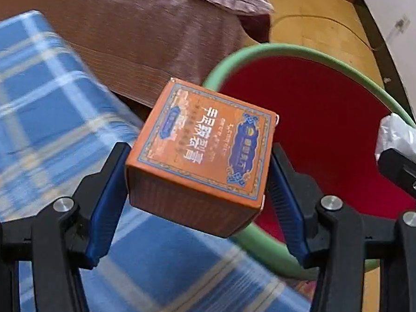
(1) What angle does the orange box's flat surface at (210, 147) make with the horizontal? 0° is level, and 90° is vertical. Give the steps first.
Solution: Normal (right, down, forward): x=0.22, y=-0.45, z=-0.87
Up: x=0.17, y=-0.53, z=-0.83
Result: 5 degrees
